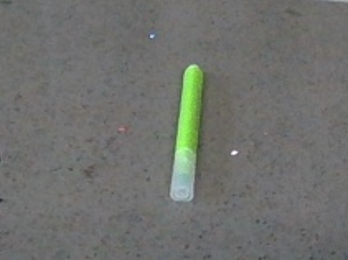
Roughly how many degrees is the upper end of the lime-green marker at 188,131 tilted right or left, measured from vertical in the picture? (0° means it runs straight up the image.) 6° right.
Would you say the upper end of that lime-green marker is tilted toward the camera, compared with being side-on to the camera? No.
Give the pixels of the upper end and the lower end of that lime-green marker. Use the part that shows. 194,64 and 181,201
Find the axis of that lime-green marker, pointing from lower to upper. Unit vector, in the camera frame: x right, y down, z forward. x=0.09, y=-0.71, z=0.70
